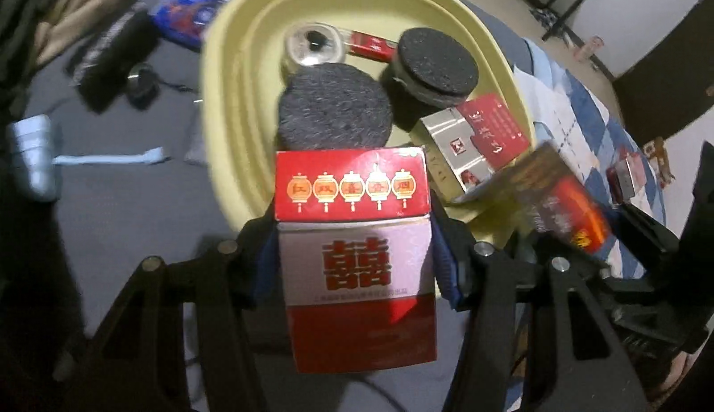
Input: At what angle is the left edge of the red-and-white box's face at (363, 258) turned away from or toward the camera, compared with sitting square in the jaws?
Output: 1° toward
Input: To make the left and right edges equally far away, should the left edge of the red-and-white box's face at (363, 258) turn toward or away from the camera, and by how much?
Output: turn it 4° away from the camera
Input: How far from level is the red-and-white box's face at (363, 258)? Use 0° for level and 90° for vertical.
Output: 14°
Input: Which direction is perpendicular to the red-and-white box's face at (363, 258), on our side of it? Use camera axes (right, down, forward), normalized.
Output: (0.04, -0.01, -1.00)
